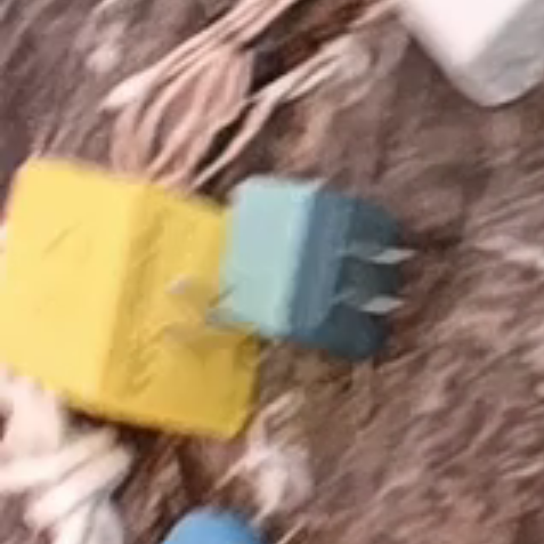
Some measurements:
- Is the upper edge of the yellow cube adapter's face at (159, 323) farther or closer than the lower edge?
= Closer.
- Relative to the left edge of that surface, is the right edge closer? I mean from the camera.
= No.
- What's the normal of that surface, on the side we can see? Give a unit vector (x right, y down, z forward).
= [0.69, 0.12, -0.72]
